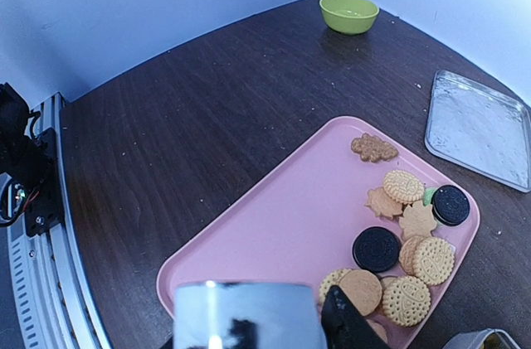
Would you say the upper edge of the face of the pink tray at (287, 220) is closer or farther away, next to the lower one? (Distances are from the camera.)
farther away
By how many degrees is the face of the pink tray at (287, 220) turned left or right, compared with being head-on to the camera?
left by 1°
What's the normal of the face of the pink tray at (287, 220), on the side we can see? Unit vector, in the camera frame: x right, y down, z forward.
(-0.08, -0.52, -0.85)
